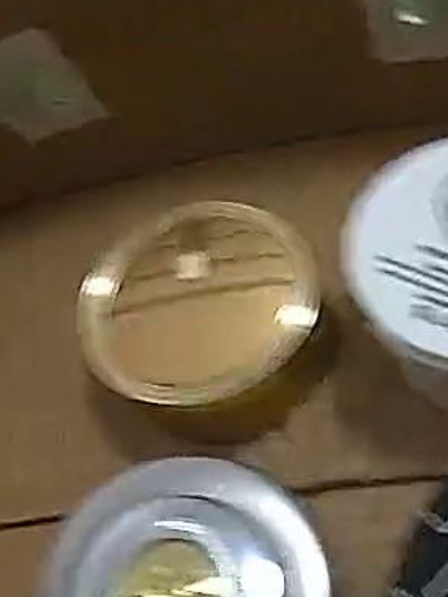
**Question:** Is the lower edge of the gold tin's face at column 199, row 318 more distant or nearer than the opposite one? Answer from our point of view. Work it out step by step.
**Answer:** Normal (right, down, forward): [-0.35, -0.45, -0.82]
Result: nearer

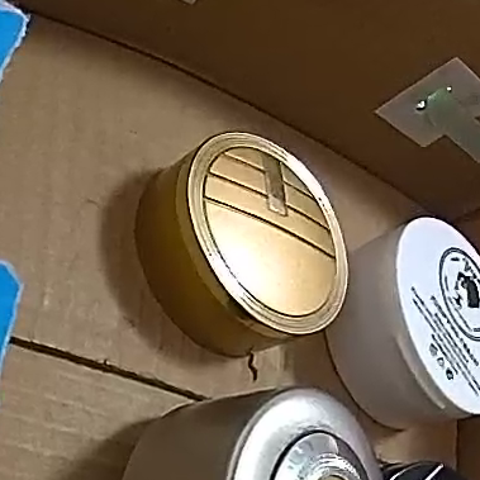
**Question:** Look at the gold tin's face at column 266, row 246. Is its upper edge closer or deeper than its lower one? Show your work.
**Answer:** Normal (right, down, forward): [0.60, -0.35, -0.72]
Result: deeper

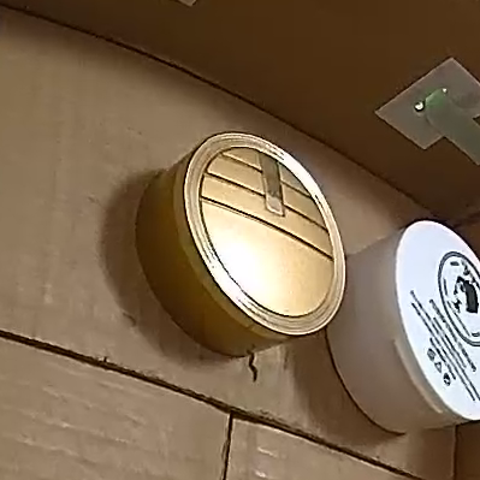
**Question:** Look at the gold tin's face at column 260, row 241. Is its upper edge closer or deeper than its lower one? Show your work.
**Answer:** Normal (right, down, forward): [0.58, -0.33, -0.75]
Result: deeper

